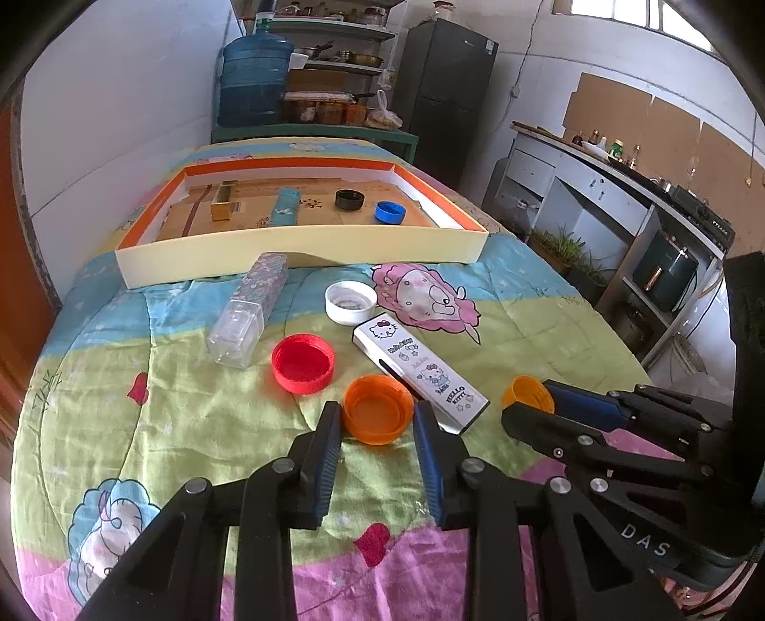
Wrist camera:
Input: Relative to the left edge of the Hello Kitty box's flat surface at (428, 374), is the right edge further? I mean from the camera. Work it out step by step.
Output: Normal (right, down, forward): (0.18, -0.75, -0.63)
Result: Yes.
